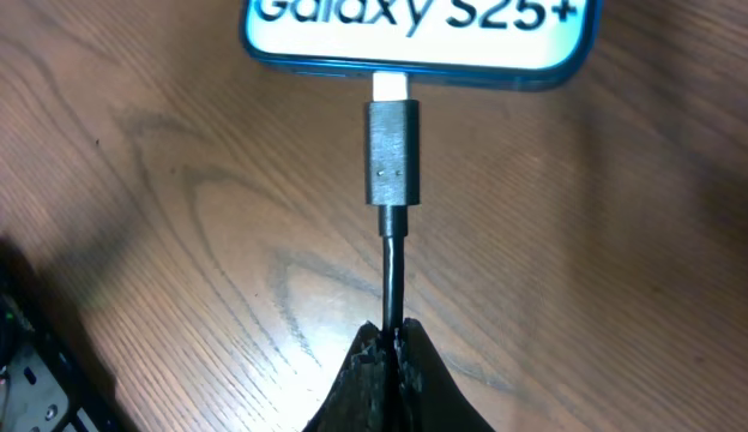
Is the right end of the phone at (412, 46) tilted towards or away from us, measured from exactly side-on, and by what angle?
2° towards us

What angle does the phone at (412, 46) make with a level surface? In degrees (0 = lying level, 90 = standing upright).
11°

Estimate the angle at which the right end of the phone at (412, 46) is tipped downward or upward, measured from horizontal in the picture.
3° downward

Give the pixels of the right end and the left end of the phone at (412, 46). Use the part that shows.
(590, 56) and (241, 38)

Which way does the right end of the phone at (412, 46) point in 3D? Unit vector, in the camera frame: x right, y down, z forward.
(0.99, 0.08, -0.09)

